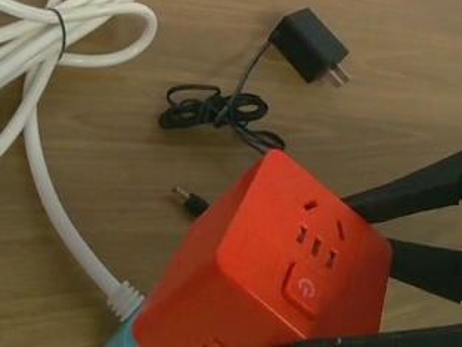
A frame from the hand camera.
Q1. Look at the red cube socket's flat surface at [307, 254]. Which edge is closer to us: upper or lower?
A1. Lower.

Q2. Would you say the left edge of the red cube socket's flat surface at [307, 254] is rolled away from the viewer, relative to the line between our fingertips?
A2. No.

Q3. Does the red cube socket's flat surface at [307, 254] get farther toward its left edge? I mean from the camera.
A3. No.

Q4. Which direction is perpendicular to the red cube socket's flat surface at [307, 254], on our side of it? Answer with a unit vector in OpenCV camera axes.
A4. (0.52, -0.50, -0.69)

